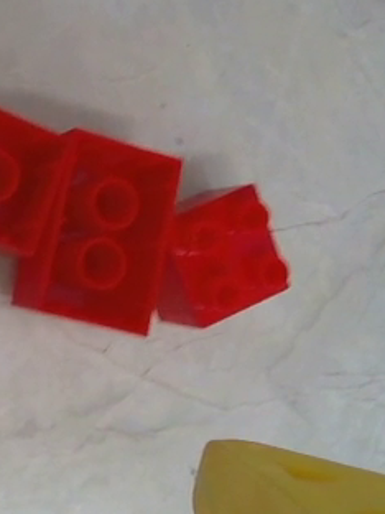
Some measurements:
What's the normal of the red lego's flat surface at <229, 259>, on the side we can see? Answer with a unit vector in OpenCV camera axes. (0.54, 0.04, -0.84)
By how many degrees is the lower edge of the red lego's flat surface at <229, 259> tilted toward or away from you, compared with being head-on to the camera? 3° away from me.
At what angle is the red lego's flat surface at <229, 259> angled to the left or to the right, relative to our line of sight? 36° to the right.
